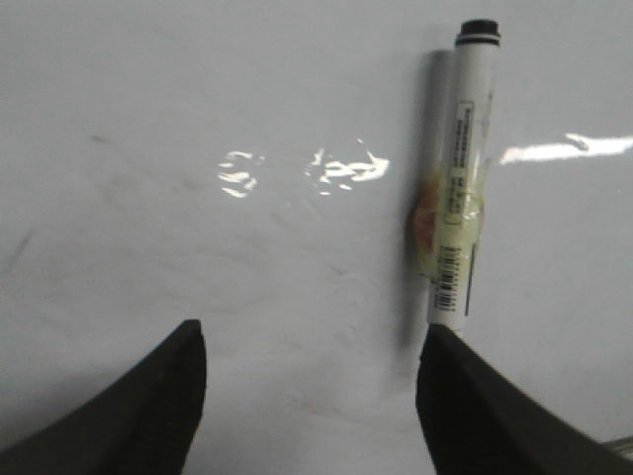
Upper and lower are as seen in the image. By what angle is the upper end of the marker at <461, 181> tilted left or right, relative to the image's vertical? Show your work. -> Ends: upper <478, 20>; lower <446, 331>
Result: Right by 6 degrees
